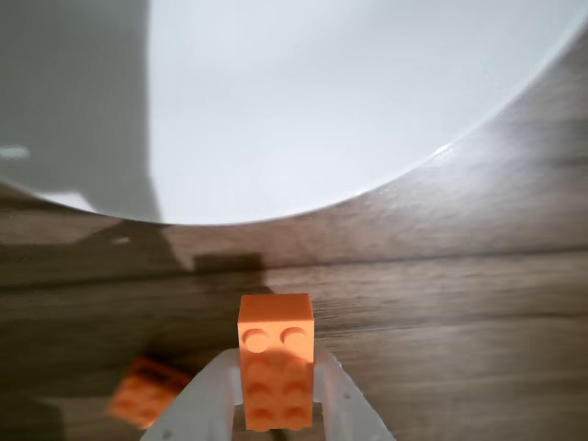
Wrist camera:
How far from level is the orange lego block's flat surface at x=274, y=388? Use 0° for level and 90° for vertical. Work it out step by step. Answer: Normal (right, down, forward): (0.10, 0.28, -0.95)
Up: (0.09, 0.19, -0.98)
Result: 5 degrees
